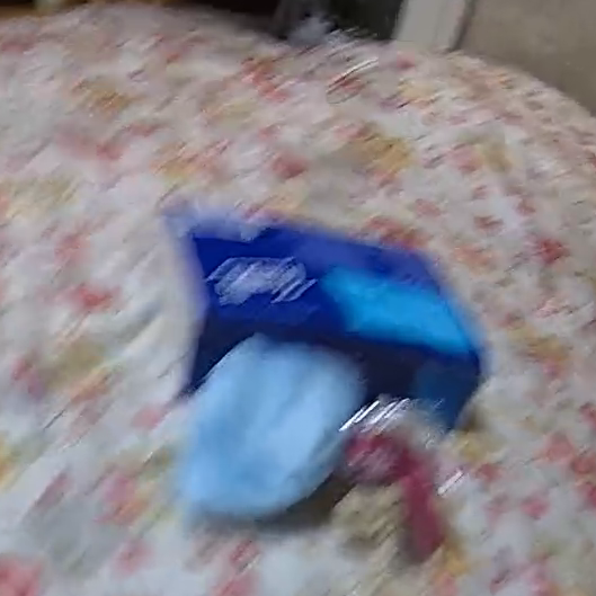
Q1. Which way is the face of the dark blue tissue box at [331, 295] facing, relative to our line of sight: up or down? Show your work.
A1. Normal (right, down, forward): x=0.31, y=-0.77, z=-0.56
Result: up

